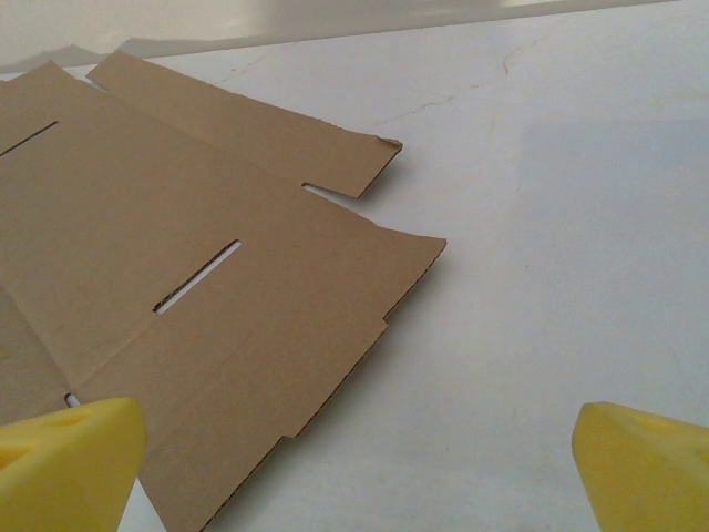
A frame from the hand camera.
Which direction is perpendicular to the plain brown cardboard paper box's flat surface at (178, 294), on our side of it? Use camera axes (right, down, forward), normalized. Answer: [-0.19, -0.62, -0.76]
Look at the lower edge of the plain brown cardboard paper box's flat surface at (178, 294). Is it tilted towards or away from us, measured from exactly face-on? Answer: towards
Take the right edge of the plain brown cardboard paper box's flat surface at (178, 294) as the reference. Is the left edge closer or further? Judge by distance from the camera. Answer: further
